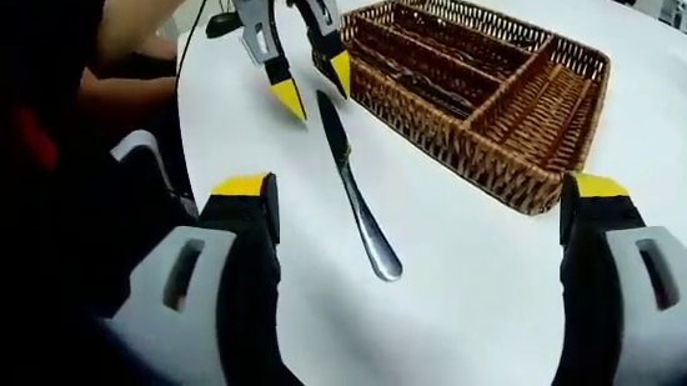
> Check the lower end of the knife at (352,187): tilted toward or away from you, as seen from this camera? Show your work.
Ends: lower (391,281); upper (323,89)
Axis, upper to lower (right, down, forward): x=0.24, y=0.82, z=-0.52
Result: Toward
